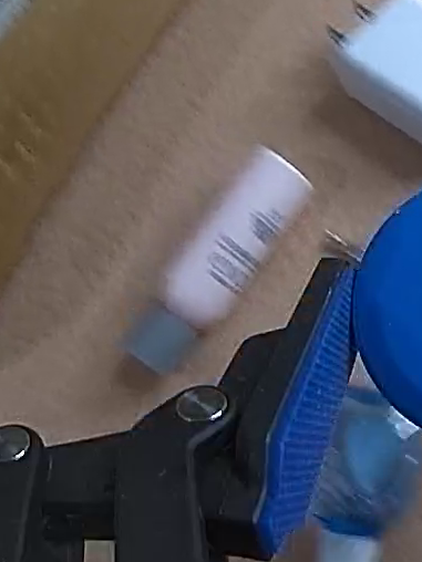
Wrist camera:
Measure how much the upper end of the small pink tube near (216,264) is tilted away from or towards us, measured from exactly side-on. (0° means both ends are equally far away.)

2 deg towards

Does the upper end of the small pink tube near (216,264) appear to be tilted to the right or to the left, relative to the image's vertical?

Right

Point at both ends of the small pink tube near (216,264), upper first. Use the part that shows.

(292,166) and (142,364)

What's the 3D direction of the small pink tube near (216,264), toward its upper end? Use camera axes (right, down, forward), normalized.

(0.61, -0.79, -0.06)

